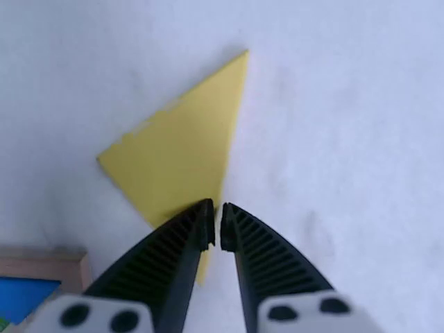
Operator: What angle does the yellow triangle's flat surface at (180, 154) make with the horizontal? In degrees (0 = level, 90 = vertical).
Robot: 2°
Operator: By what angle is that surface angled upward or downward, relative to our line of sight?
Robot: 16° down
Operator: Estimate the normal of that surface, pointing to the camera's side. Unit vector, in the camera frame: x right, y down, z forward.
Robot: [-0.04, 0.31, -0.95]
